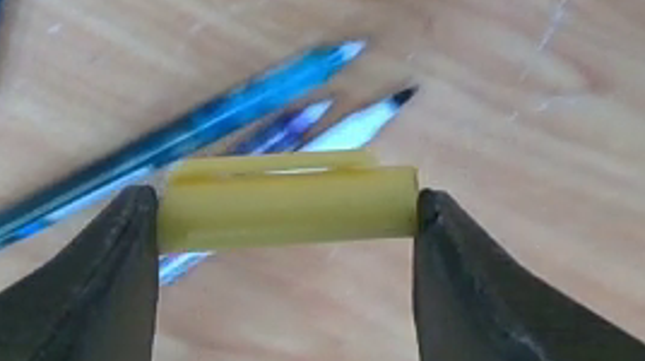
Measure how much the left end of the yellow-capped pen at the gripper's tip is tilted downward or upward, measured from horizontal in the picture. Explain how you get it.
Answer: Ends: left x=158, y=205; right x=419, y=198
Result: Down by 2 degrees.
